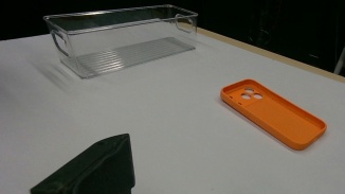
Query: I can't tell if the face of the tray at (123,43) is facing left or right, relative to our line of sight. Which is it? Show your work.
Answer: Normal (right, down, forward): [0.61, 0.44, -0.66]
Result: Right
